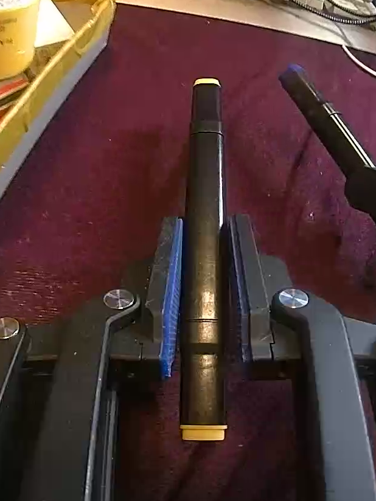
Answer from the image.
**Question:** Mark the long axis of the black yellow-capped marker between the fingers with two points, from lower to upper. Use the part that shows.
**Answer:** (200, 441) and (205, 78)

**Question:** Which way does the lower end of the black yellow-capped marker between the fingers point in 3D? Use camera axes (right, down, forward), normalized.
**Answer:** (-0.03, 0.90, -0.44)

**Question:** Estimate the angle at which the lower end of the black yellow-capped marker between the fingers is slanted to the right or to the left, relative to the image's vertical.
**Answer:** Left by 1°

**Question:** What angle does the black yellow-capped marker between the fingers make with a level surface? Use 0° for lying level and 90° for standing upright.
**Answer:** 1°

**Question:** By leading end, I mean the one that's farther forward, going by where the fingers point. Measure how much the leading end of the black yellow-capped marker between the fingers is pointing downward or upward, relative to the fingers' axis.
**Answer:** Up by 30°

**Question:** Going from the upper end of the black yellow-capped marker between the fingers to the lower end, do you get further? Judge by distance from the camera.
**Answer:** No

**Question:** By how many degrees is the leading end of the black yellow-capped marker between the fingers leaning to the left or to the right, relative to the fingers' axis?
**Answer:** Right by 1°

